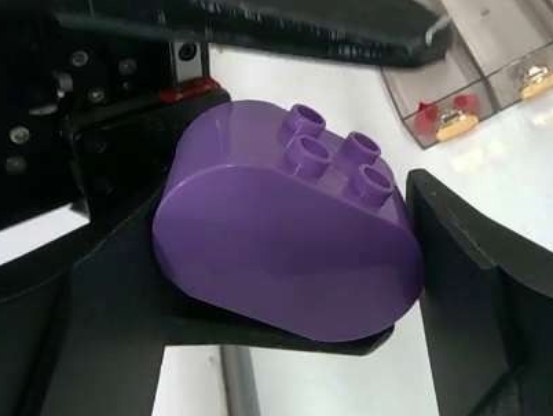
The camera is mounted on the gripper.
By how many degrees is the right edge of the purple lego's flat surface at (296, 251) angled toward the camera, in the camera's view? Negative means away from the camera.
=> -2
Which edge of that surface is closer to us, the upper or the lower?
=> the upper edge
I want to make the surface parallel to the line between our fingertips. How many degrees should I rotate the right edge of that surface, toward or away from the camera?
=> turn it toward the camera by 4 deg
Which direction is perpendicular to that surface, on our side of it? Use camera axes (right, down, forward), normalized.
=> [0.00, 0.45, -0.89]
